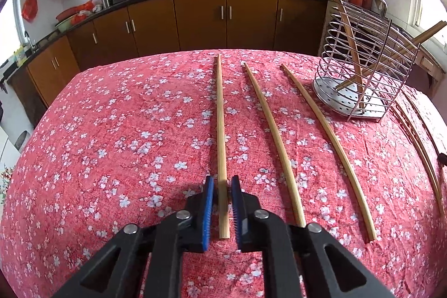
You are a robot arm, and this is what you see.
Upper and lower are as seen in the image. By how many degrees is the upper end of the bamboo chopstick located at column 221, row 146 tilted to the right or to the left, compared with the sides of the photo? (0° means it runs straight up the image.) left by 2 degrees
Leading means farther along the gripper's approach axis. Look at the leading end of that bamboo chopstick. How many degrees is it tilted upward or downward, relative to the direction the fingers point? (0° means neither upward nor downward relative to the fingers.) up by 36 degrees
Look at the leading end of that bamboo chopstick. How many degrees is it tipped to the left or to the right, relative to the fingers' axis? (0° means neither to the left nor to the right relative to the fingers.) left by 2 degrees
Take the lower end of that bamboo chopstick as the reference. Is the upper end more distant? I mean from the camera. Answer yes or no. yes
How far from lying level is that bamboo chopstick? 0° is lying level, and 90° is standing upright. 0 degrees
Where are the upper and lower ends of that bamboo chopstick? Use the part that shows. column 218, row 54 and column 224, row 238
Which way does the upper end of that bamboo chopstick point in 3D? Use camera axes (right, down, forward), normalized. x=-0.03, y=-0.81, z=0.58
